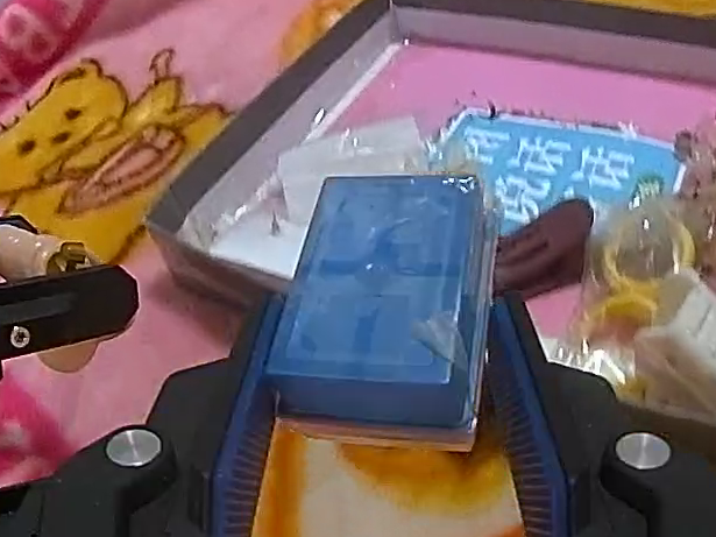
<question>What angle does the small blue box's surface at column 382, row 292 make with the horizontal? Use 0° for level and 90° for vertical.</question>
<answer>9 degrees</answer>
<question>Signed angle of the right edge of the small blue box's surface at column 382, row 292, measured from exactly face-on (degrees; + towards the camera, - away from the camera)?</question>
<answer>12</answer>
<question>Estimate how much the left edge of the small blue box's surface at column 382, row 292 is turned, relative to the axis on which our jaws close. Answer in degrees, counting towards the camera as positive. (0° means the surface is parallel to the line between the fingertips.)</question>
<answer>-10</answer>
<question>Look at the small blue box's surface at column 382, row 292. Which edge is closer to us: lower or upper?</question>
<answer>lower</answer>
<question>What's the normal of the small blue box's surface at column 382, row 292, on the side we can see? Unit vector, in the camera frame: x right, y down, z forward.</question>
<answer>(-0.21, -0.52, -0.83)</answer>
